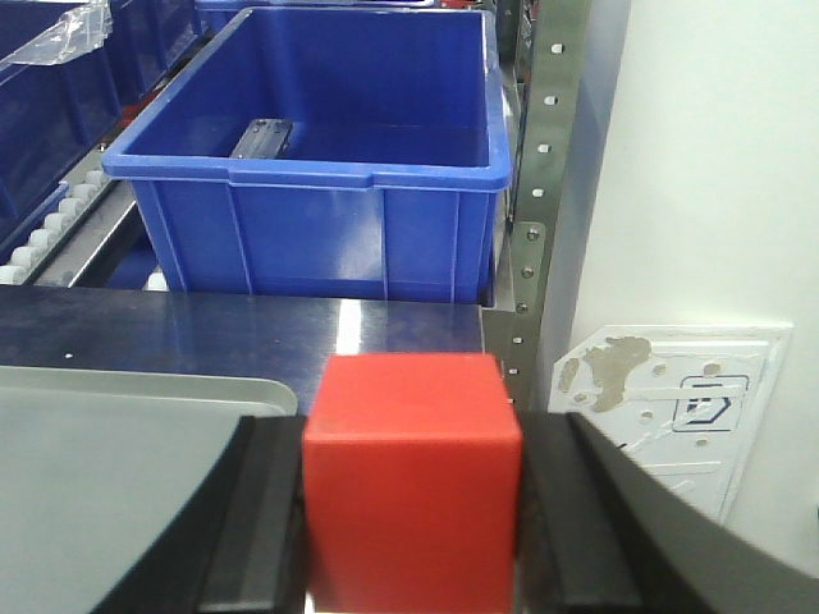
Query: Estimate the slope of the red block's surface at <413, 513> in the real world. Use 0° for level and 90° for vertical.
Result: 84°
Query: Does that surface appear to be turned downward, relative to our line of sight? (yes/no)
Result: Yes
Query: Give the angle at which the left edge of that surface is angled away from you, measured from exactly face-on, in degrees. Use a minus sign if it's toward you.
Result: -7
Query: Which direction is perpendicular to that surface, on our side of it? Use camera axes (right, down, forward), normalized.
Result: (0.08, 0.44, -0.90)
